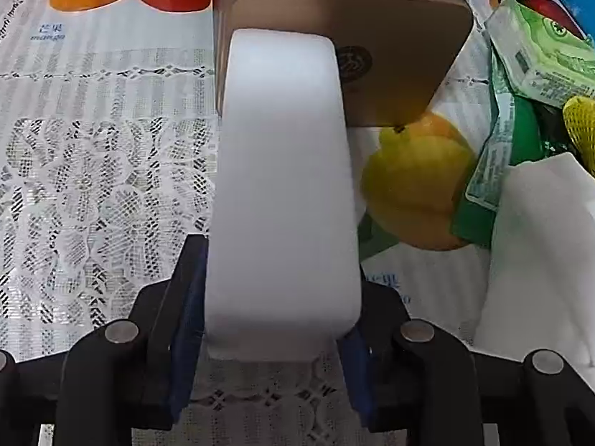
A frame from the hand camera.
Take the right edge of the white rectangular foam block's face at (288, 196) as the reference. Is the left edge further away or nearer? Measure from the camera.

nearer

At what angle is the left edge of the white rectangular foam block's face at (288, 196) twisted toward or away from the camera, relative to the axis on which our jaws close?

toward the camera by 8°

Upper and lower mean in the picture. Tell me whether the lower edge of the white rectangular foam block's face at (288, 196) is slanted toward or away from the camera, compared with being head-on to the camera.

toward the camera

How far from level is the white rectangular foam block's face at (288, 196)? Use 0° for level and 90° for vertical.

2°

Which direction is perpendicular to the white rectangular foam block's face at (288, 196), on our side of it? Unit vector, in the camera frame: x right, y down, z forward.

x=0.22, y=-0.41, z=-0.88

